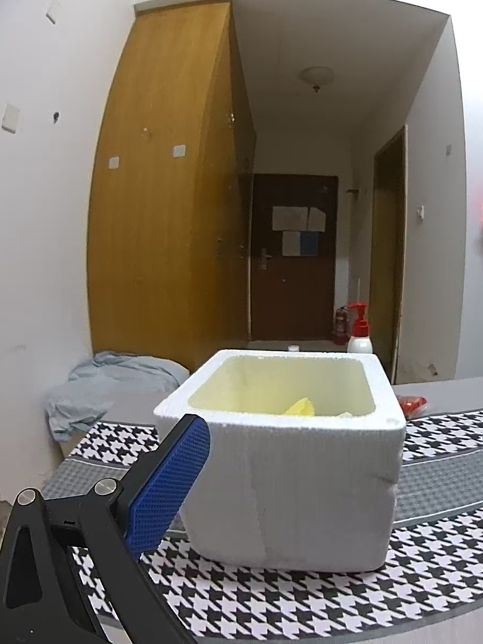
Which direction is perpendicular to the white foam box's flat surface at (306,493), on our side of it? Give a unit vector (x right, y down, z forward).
(-0.25, 0.19, -0.95)

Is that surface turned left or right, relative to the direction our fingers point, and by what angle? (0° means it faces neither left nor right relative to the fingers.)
Right by 3°.

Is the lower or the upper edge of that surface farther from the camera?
Lower.

